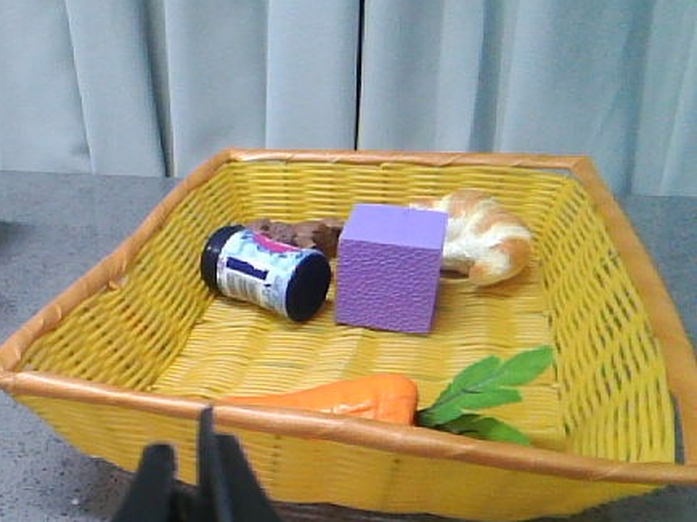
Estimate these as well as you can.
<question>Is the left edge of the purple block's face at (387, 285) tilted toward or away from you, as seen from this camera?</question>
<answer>away</answer>
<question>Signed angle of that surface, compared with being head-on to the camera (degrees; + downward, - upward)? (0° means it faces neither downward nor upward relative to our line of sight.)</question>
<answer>28</answer>
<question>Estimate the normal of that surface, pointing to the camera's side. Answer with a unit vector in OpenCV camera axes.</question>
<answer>[-0.17, 0.44, -0.88]</answer>
